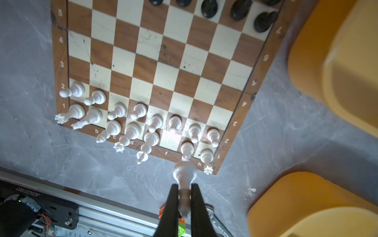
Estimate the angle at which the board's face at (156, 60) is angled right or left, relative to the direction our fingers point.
Left by 5°.
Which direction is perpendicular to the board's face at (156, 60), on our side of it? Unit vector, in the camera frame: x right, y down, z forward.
x=-0.05, y=0.38, z=-0.93
